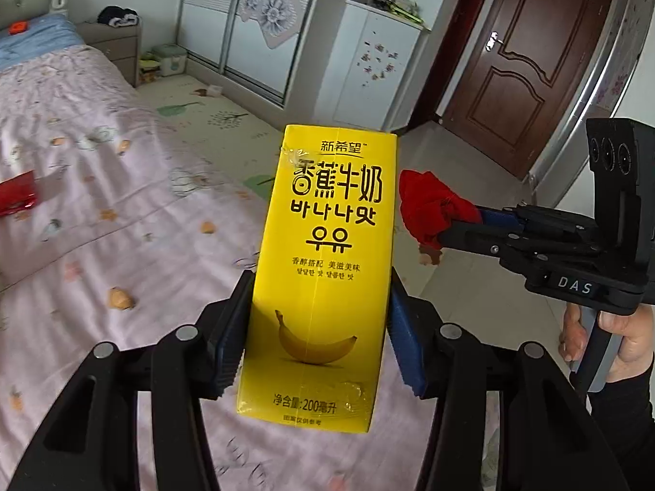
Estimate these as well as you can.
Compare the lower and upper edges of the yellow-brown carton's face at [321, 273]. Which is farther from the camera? Upper
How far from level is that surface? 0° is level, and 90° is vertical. 32 deg
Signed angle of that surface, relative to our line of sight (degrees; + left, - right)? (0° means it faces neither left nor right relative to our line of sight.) 2
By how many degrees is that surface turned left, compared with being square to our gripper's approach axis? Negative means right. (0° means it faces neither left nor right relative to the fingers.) 4
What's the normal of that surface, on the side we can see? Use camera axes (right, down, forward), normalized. [-0.01, -0.25, -0.97]
